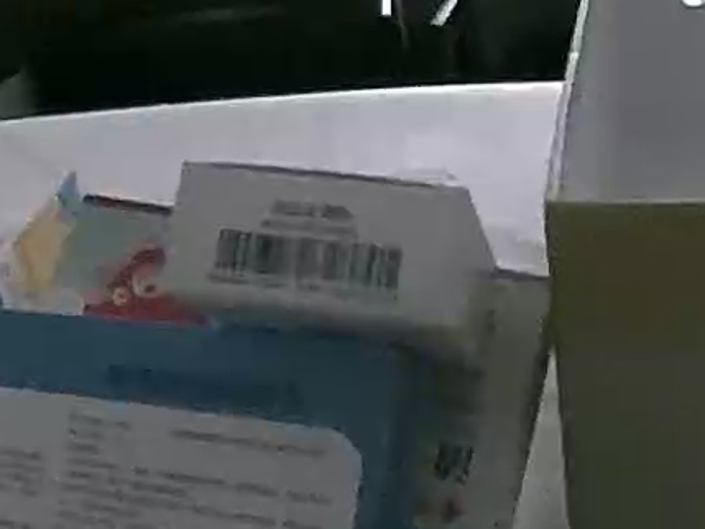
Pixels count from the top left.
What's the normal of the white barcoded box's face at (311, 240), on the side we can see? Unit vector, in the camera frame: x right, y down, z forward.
x=-0.19, y=-0.15, z=-0.97
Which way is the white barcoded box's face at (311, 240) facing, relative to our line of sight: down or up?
up
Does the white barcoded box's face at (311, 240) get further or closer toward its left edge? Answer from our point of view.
further
